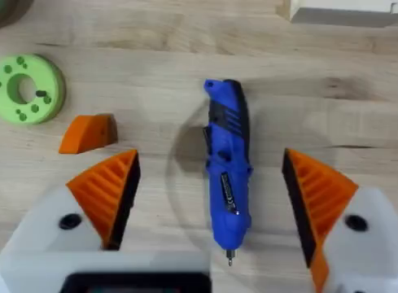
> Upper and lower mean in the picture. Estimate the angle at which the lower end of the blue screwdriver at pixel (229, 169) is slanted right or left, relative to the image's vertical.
right by 1°
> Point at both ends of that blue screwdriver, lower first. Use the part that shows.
(231, 265) and (228, 79)
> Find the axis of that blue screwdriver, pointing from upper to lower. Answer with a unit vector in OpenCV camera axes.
(0.02, 1.00, 0.04)
